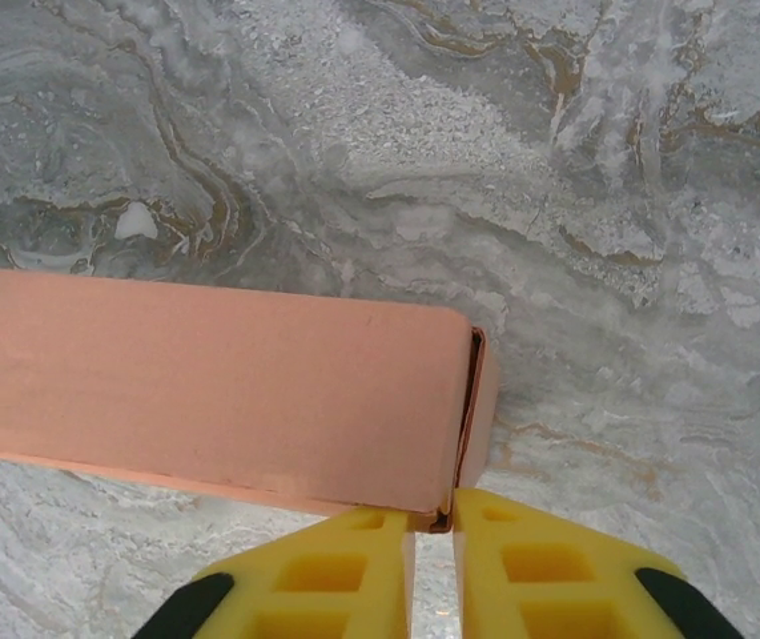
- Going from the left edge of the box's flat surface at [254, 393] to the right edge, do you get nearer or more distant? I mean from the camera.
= Nearer
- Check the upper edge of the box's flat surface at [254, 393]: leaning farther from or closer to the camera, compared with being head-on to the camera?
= Farther
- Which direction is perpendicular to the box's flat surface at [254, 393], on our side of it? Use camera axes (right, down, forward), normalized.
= [-0.28, -0.35, -0.90]
